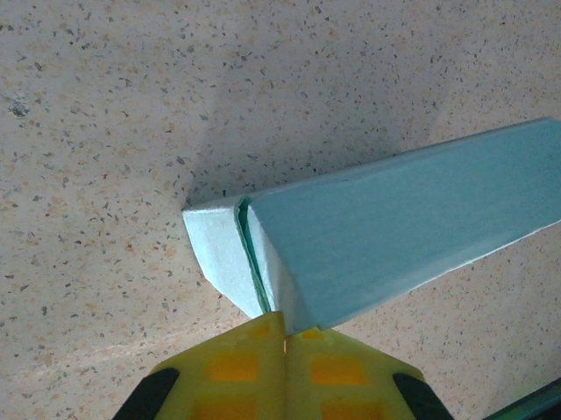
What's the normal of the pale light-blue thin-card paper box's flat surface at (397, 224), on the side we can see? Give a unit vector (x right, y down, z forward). (0.19, -0.51, -0.84)
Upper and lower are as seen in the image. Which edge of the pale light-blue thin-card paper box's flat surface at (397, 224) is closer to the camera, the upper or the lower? the lower edge
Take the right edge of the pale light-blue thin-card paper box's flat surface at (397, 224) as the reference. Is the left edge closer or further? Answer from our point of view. closer
